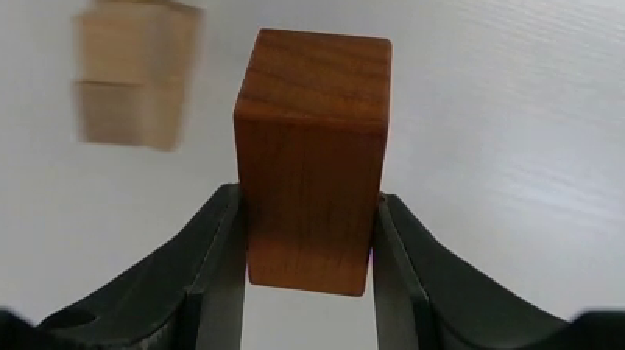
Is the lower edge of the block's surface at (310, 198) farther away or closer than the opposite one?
farther away
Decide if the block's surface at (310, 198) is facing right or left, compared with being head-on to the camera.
left
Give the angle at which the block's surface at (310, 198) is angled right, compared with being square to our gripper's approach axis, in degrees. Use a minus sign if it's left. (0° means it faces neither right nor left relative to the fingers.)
-8
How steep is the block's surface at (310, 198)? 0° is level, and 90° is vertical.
18°
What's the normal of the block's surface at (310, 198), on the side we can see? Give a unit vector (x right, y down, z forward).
(-0.13, 0.73, -0.67)
